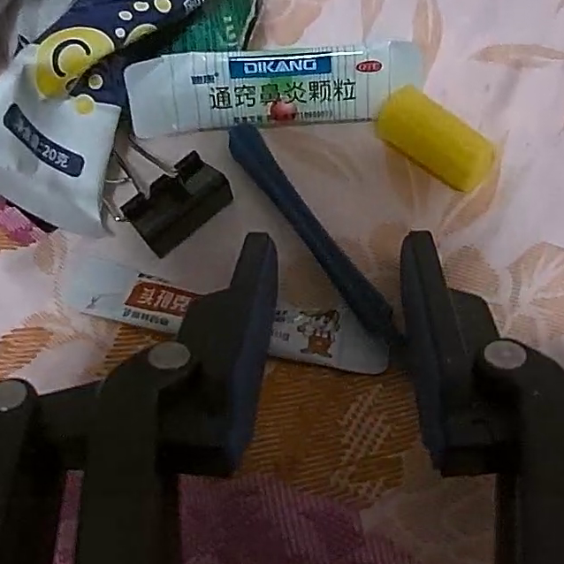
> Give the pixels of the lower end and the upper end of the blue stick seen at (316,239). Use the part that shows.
(402,346) and (232,128)
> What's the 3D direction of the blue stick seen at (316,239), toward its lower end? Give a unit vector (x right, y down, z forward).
[0.51, 0.74, -0.43]
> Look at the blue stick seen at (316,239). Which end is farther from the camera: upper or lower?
upper
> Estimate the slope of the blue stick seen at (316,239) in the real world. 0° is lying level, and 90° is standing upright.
1 deg
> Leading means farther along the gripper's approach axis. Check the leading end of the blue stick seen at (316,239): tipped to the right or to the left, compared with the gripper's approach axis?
left
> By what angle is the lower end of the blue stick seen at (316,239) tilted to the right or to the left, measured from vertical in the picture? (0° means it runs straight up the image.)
right by 38 deg
